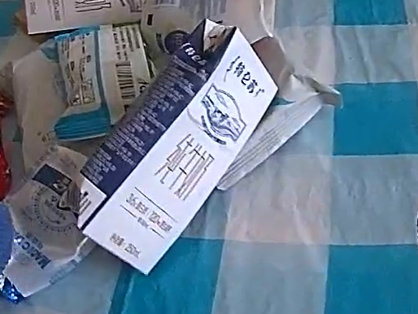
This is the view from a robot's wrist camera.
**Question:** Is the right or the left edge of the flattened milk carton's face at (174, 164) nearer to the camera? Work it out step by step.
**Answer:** Normal (right, down, forward): (0.65, 0.31, -0.69)
Result: the left edge

